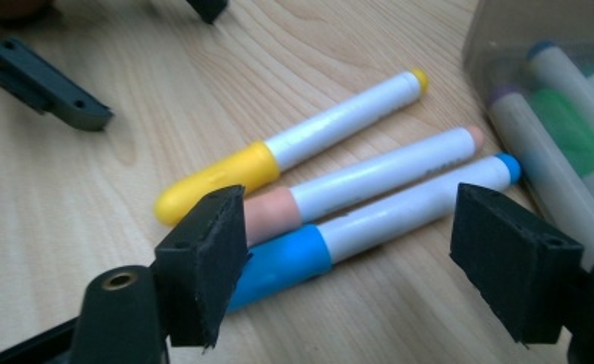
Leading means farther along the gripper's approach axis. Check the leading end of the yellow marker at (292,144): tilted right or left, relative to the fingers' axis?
right
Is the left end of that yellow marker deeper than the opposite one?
no
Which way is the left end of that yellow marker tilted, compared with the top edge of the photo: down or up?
down
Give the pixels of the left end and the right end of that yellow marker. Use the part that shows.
(153,210) and (428,81)
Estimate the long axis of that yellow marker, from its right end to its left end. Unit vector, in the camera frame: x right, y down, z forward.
[-0.84, 0.44, -0.31]
